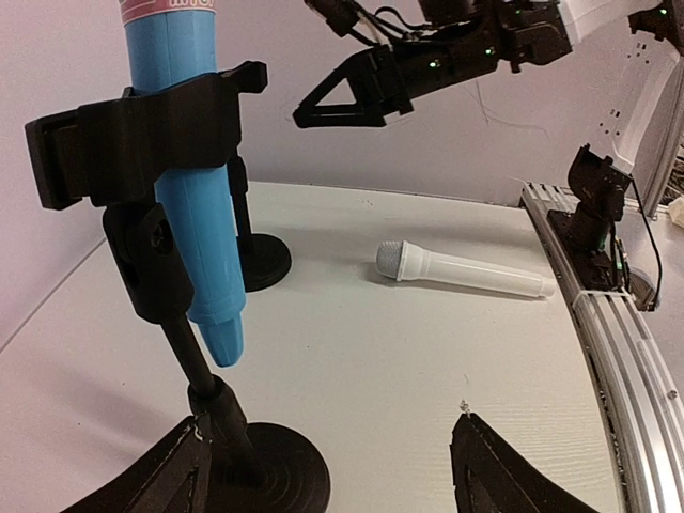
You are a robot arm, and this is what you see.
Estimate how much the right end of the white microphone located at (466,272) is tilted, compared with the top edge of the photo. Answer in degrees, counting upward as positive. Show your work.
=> Ends: right (556,288); left (376,256)
Result: -10
